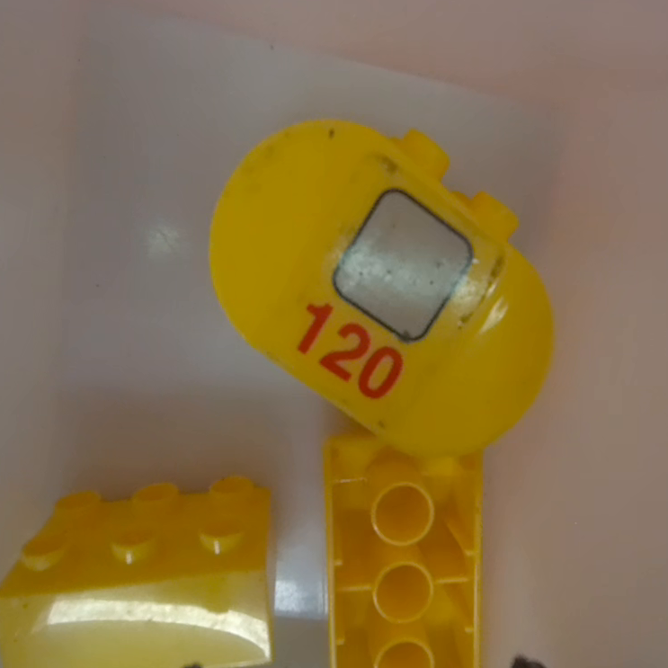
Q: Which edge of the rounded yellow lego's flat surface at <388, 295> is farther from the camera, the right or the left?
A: right
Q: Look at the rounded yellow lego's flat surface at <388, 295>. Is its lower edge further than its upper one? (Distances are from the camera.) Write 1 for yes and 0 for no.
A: 1
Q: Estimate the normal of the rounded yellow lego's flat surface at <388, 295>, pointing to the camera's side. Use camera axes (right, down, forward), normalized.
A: x=0.09, y=0.22, z=-0.97
